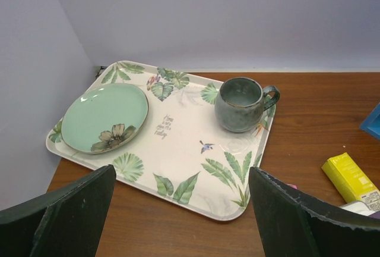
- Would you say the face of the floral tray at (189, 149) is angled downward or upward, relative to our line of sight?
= up
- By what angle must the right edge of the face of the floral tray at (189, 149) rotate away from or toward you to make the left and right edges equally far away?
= turn it away from me by 6 degrees
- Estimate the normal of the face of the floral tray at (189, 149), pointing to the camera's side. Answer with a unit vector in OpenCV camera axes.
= x=-0.08, y=-0.59, z=-0.80
